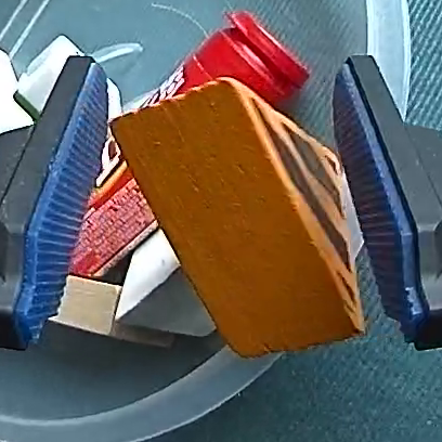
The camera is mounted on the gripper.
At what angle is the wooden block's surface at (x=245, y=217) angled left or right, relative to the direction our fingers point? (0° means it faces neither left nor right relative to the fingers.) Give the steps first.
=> Normal (right, down, forward): x=-0.22, y=0.32, z=-0.92
Fingers: x=0.00, y=-0.68, z=0.73
Result: 14° left.
